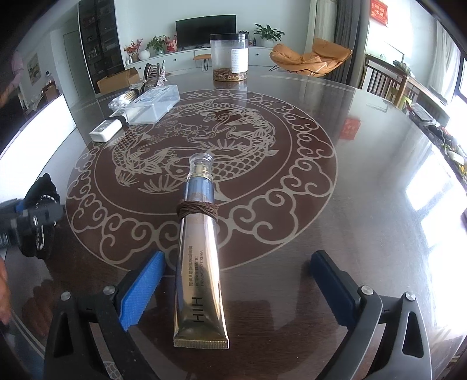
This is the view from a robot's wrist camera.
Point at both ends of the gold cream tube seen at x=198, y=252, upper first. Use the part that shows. x=201, y=152 and x=202, y=350
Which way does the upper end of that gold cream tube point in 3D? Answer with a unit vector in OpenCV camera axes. x=-0.09, y=-0.74, z=0.66
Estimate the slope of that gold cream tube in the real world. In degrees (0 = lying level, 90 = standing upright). 2 degrees
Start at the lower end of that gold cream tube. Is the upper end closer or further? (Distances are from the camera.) further
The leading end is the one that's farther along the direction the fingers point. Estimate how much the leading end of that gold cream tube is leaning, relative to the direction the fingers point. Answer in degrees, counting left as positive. 7
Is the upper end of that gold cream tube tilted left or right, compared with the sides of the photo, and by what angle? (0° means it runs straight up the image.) 0 degrees
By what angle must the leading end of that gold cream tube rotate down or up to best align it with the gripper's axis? turn it down by 37 degrees
